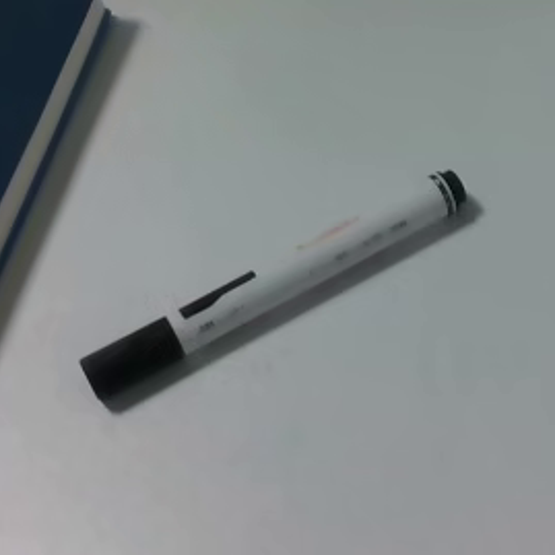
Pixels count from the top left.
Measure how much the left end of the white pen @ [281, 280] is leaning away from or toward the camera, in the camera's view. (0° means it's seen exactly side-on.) Toward by 7°.
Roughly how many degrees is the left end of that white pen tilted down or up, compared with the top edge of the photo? Down by 28°.
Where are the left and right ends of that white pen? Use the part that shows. [88, 381] and [462, 185]
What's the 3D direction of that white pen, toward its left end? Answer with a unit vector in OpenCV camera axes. [-0.88, 0.46, -0.12]
